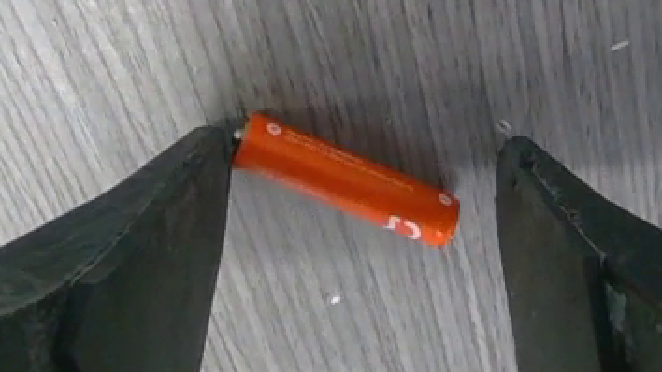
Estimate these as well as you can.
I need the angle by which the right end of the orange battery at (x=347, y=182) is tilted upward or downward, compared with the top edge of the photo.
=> 23° down
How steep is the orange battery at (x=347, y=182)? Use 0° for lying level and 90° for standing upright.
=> 2°
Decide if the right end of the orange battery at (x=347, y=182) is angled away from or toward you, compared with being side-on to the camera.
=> away
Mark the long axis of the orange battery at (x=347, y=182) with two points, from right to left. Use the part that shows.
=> (x=456, y=227) and (x=239, y=137)
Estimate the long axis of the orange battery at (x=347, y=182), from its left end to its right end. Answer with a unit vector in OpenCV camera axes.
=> (0.91, 0.38, 0.18)
